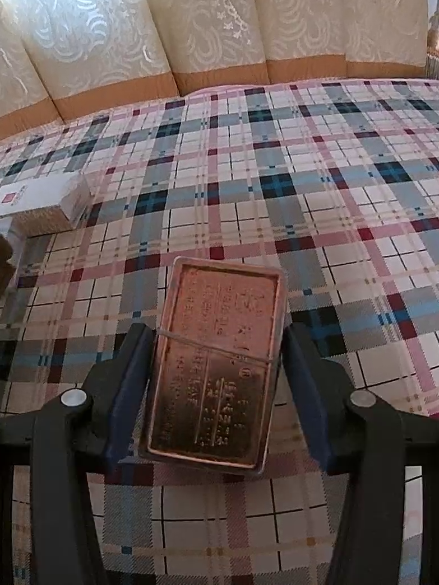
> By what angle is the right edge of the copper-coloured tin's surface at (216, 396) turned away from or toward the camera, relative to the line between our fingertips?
Away by 1 deg
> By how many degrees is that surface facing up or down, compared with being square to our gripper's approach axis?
Up by 41 deg
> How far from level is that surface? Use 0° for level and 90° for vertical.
21 deg
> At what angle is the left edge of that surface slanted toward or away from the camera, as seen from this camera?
Toward by 1 deg
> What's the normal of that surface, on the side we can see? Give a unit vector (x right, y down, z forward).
[0.03, -0.30, -0.95]
